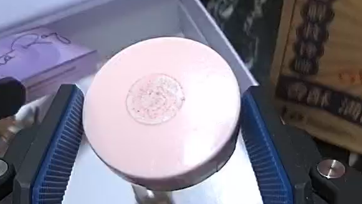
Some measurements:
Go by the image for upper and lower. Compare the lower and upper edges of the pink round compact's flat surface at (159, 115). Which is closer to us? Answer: Lower.
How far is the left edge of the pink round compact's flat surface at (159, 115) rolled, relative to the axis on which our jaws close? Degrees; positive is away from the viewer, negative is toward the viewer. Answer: 9
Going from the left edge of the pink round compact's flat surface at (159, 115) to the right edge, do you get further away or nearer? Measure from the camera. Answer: Nearer.
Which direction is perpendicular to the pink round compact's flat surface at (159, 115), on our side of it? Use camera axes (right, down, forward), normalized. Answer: [-0.12, -0.46, -0.88]
